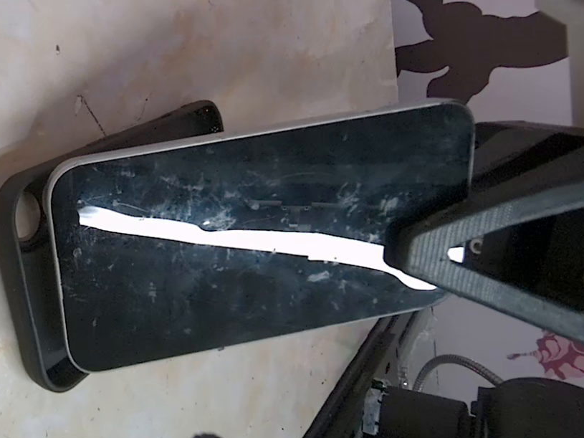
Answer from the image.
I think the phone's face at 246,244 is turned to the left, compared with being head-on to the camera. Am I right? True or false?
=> False.
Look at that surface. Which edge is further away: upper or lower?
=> The lower edge.
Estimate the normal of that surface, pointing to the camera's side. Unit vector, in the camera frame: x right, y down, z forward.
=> (0.57, 0.25, -0.78)
